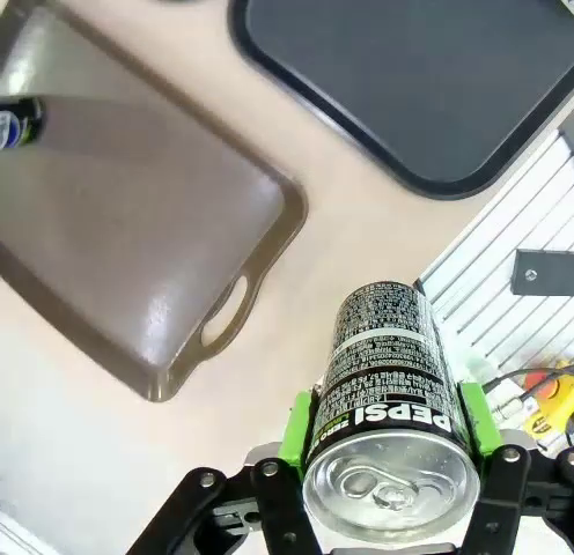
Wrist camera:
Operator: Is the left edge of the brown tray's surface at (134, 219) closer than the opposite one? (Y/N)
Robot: N
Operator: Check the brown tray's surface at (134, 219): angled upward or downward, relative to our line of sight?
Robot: down
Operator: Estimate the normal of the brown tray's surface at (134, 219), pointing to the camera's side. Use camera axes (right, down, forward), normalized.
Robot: x=-0.15, y=0.39, z=-0.91
